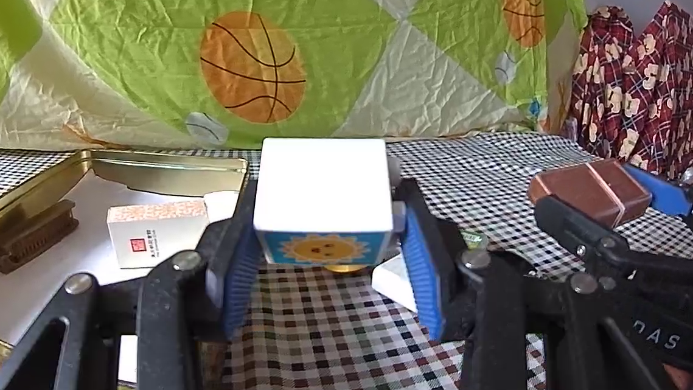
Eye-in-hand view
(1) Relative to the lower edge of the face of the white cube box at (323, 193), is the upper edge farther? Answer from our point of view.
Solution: Yes
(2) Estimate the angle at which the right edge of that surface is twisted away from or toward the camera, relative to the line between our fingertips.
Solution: Toward by 1 degree
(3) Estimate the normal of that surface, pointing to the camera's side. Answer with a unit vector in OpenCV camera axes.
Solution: x=0.03, y=-0.44, z=-0.90
